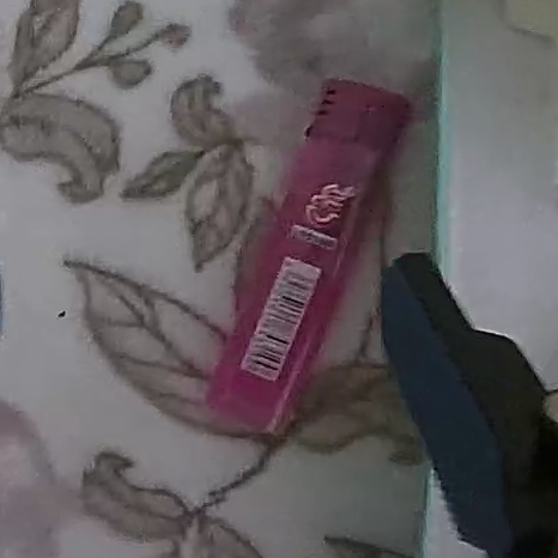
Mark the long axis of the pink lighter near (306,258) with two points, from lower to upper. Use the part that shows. (238,430) and (368,82)
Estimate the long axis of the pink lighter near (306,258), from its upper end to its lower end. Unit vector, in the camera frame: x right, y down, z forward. x=-0.35, y=0.94, z=0.02
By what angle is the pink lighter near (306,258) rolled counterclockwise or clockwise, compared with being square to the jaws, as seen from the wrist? Clockwise by 23 degrees
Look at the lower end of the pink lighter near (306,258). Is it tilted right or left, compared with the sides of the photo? Left
